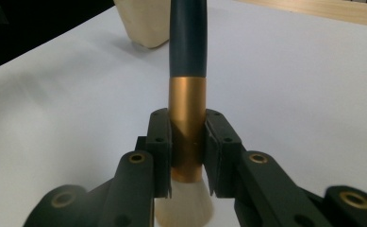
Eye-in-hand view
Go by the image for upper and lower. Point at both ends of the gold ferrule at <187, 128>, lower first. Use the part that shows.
<188, 182> and <187, 76>

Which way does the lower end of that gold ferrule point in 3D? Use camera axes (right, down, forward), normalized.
[0.01, 0.98, 0.19]

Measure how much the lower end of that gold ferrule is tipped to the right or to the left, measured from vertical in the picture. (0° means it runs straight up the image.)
0 deg.

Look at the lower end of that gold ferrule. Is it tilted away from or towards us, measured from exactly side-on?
Away.

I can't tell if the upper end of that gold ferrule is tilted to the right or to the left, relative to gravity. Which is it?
Right.

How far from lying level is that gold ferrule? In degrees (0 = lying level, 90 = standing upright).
50 deg.

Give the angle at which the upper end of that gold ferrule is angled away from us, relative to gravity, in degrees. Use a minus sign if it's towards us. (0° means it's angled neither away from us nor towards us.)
38

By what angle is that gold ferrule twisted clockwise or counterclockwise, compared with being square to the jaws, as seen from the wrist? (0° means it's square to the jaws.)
2 deg CCW.

